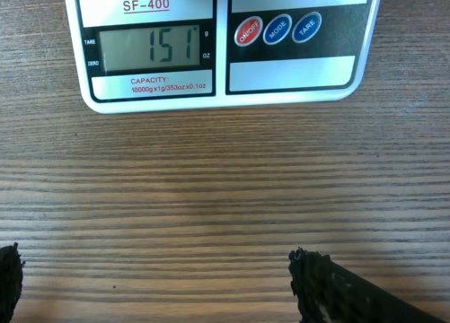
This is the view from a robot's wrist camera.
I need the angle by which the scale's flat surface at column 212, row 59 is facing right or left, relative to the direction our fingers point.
0°
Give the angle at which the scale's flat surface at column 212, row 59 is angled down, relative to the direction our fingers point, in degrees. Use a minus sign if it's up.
-2
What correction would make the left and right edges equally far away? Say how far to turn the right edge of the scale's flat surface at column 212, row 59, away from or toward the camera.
turn it toward the camera by 9°
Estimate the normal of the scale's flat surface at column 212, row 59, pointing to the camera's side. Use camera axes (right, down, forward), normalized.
(0.18, 0.41, -0.89)
